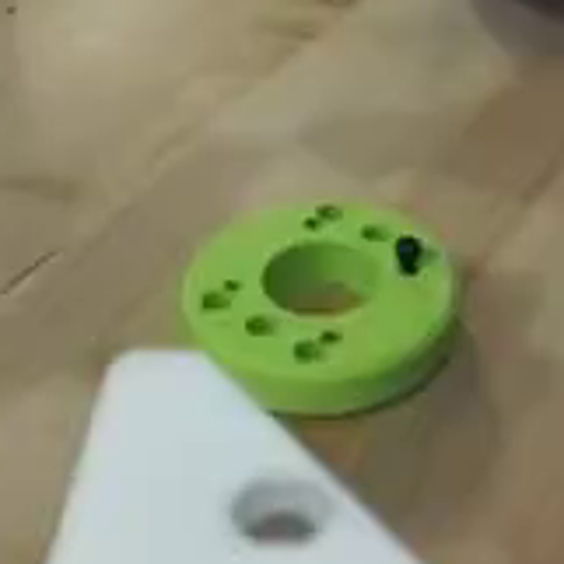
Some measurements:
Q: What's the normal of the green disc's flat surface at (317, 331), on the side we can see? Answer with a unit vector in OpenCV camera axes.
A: (-0.07, -0.75, -0.66)
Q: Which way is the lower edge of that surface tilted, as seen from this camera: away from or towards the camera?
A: towards
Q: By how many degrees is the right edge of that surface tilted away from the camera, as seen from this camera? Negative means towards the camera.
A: -5
